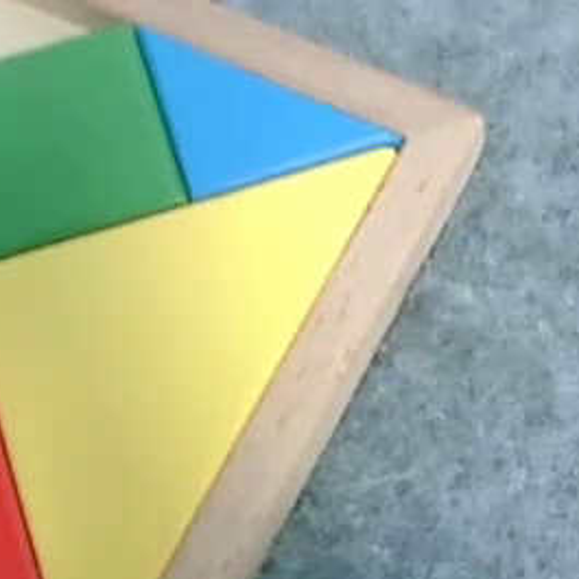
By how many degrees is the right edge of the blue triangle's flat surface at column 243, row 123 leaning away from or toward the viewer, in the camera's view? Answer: toward the viewer by 13 degrees
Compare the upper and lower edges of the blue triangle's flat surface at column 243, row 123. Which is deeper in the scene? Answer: the upper edge
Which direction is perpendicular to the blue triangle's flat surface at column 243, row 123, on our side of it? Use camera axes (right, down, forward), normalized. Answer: (-0.16, -0.48, -0.86)
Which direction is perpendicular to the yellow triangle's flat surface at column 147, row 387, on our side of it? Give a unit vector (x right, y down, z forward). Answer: (-0.16, -0.45, -0.88)
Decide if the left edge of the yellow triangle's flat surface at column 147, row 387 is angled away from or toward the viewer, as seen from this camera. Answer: away from the viewer
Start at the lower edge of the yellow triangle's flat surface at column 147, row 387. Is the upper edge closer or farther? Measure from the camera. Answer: farther
